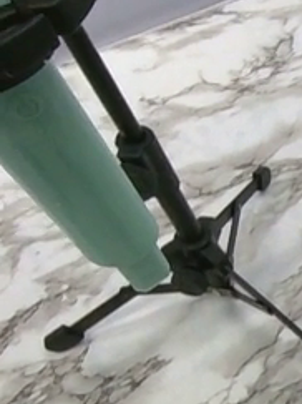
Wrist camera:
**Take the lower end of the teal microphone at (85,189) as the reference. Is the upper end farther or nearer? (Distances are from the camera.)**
nearer

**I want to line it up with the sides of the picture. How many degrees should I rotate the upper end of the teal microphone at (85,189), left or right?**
turn it right by 35 deg

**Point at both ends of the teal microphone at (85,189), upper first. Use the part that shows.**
(3,75) and (154,287)

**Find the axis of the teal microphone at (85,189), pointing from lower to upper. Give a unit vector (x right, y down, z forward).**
x=-0.29, y=-0.60, z=-0.75

